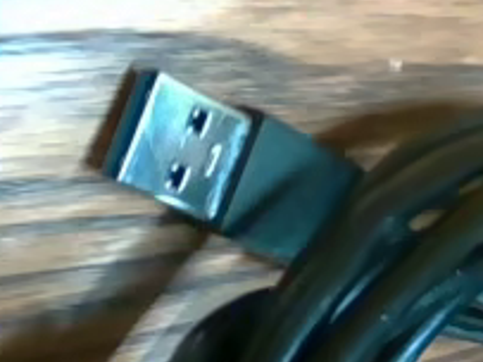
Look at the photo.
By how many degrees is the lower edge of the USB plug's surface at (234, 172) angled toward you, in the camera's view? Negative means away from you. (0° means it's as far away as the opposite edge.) -18
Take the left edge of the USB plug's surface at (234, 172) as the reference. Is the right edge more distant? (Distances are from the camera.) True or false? True
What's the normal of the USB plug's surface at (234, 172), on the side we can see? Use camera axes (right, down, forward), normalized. [0.50, 0.27, -0.82]
